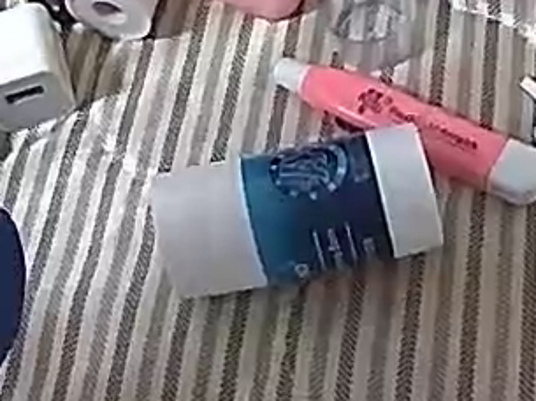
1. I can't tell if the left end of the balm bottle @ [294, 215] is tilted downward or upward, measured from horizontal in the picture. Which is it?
Down.
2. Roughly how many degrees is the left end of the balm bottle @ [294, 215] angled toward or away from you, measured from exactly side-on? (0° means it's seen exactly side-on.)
4° away.
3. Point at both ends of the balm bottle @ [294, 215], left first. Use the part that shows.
[155, 248] and [432, 178]
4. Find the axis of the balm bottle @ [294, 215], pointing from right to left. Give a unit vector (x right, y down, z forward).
(-0.96, 0.25, 0.09)
